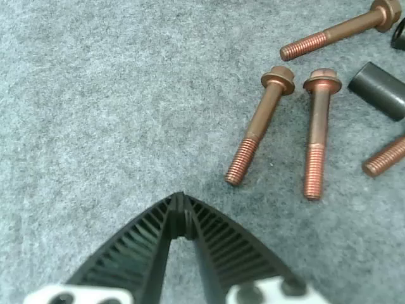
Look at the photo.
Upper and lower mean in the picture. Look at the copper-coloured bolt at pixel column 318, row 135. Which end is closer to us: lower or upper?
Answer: Lower
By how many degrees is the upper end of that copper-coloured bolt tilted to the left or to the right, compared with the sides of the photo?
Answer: Right by 5 deg
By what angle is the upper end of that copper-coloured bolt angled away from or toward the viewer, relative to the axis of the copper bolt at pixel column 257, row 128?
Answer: Toward by 5 deg
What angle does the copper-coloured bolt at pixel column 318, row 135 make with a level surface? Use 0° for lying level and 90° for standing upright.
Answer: 5 deg
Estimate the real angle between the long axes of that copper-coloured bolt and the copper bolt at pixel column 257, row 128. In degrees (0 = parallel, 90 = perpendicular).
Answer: 16 deg
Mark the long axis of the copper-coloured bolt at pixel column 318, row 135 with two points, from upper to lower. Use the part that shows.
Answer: column 324, row 68 and column 312, row 200
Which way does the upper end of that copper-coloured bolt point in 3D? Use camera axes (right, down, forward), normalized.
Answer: (0.19, -0.95, 0.25)
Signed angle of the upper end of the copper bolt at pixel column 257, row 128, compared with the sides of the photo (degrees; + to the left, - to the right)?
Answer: -26
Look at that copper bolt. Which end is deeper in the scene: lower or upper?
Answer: Upper
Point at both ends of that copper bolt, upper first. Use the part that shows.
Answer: column 286, row 68 and column 230, row 183
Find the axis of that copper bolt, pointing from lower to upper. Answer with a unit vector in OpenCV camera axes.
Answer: (0.45, -0.86, 0.23)
